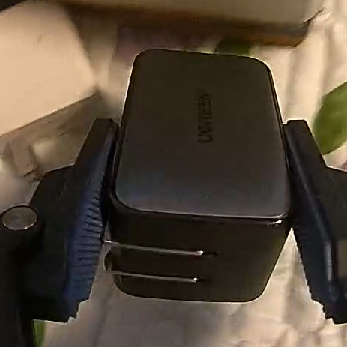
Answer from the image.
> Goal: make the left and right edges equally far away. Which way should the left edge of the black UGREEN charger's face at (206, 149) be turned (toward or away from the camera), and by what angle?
turn it away from the camera by 3 deg
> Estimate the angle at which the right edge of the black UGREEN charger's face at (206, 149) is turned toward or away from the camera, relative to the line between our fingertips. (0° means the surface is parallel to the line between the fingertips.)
away from the camera by 1 deg
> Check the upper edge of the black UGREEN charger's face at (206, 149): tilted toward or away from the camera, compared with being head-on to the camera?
away from the camera
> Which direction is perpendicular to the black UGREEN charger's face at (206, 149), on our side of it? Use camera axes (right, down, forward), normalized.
x=-0.01, y=-0.61, z=-0.79
